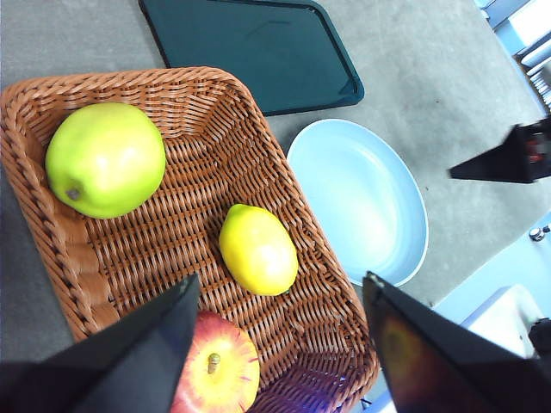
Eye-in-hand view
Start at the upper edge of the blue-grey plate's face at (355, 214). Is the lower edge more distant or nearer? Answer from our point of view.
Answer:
nearer
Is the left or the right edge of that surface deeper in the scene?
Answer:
right
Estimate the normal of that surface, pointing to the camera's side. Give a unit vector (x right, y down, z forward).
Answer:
(0.49, -0.35, -0.80)
